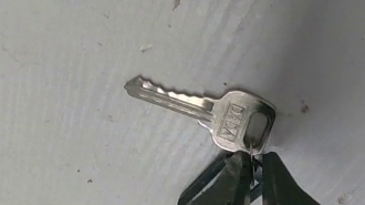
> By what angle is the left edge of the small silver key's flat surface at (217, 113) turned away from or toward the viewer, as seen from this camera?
Away from the viewer by 17°.
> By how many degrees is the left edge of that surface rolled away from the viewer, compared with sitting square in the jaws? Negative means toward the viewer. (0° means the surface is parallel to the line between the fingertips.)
10
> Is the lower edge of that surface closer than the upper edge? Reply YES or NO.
NO
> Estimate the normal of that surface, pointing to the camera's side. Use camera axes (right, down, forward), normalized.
(-0.32, 0.51, -0.80)
